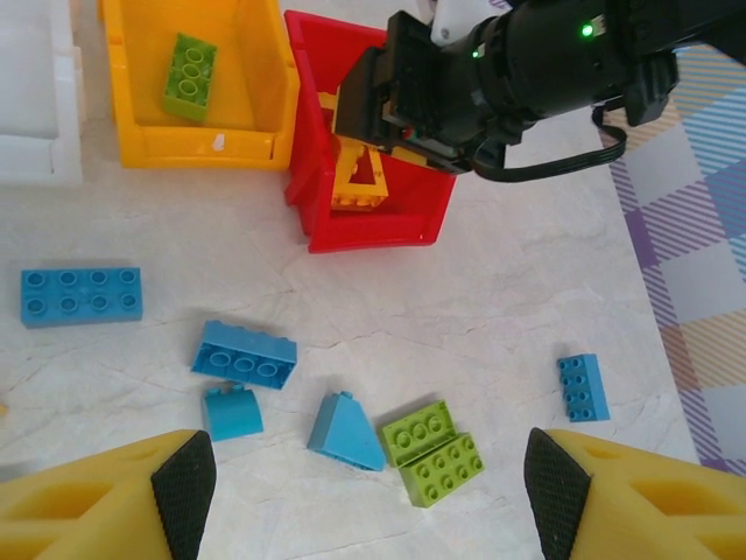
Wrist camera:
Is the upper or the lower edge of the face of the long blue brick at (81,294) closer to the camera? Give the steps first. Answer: Normal (right, down, forward): [0.47, -0.29, -0.83]
Result: Lower.
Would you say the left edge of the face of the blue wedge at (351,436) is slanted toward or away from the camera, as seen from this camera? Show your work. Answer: Normal (right, down, forward): [0.45, -0.31, -0.84]
Result: Toward.
